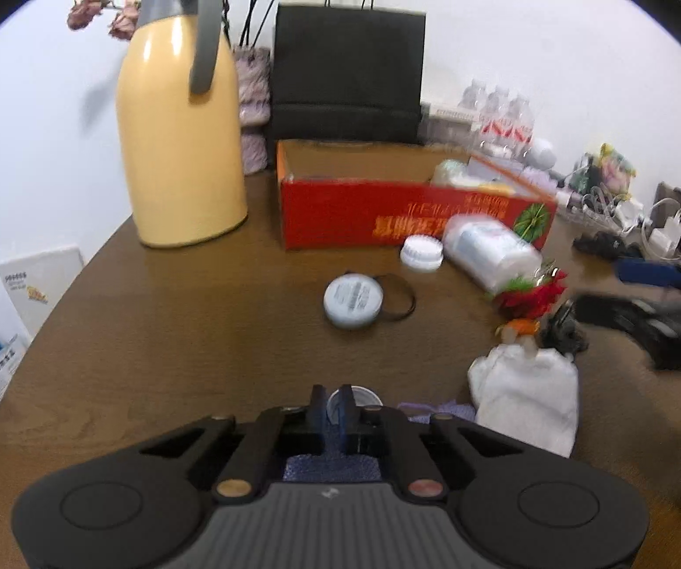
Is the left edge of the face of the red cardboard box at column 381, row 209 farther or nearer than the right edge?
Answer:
Nearer.
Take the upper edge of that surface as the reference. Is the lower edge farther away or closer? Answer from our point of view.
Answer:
Farther away.
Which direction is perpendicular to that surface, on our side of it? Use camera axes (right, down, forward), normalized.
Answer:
(0.17, 0.61, -0.78)
